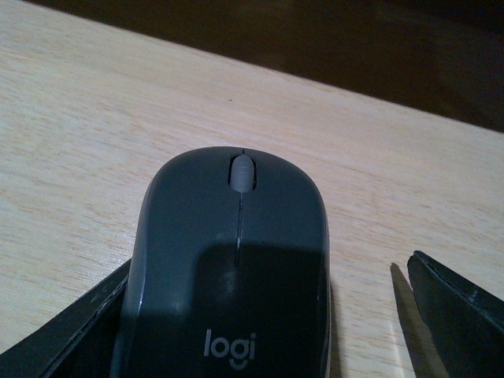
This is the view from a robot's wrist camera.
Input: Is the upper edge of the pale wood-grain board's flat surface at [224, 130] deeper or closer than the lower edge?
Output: deeper
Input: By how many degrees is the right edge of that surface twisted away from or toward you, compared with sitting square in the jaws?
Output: 6° away from me
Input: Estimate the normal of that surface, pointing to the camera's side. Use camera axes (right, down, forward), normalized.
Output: (0.12, -0.43, -0.89)
